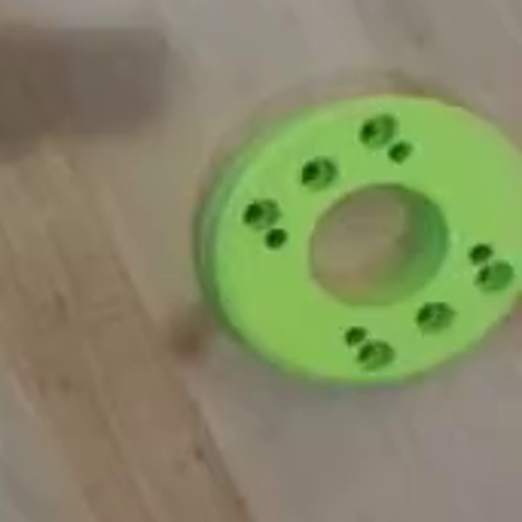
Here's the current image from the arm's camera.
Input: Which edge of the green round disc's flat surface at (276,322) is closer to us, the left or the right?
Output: the left edge
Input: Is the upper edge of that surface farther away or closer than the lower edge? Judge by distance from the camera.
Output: closer
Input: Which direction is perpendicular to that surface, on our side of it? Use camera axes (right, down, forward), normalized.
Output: [0.36, 0.15, -0.92]
